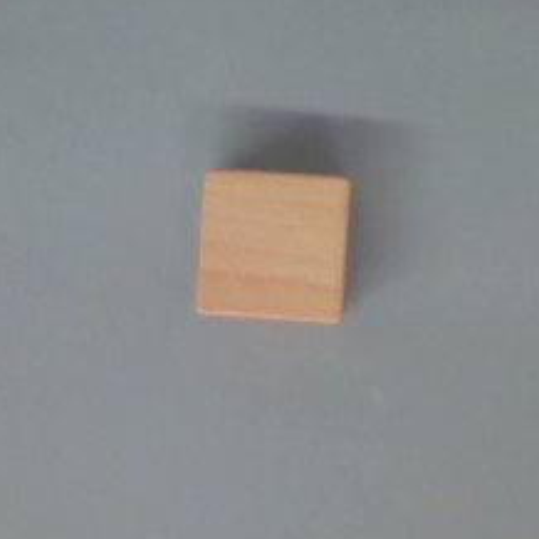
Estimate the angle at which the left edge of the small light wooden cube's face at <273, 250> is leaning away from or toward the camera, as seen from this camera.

away by 2 degrees

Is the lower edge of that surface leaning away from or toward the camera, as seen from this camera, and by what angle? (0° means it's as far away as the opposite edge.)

0 degrees

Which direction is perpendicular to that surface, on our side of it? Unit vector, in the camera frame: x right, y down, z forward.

(-0.04, 0.01, -1.00)

